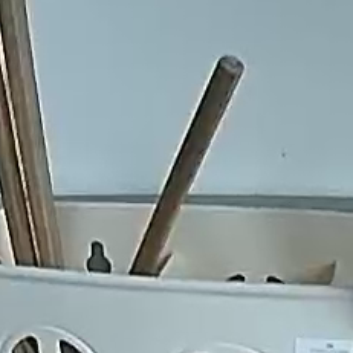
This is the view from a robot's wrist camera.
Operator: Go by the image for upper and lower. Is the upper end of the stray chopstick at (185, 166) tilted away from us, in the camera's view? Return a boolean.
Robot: false
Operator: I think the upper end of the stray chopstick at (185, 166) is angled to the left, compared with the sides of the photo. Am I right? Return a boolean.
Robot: false
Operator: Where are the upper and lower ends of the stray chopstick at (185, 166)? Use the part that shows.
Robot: (233, 56) and (140, 277)
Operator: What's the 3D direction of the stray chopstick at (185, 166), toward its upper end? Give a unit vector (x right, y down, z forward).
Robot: [0.31, -0.75, -0.58]
